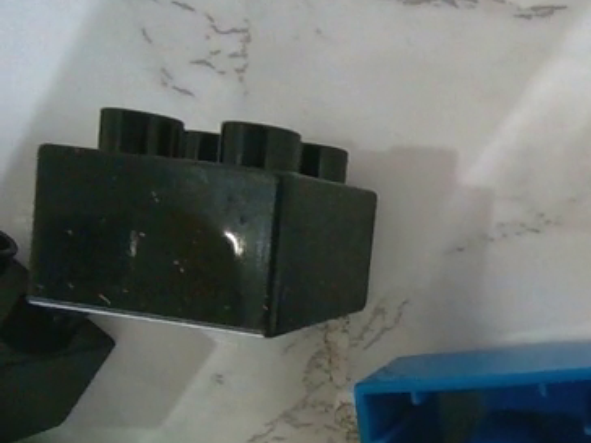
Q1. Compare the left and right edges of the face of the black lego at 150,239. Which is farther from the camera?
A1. left

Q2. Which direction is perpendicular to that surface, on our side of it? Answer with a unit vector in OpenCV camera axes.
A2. [-0.42, -0.01, -0.91]

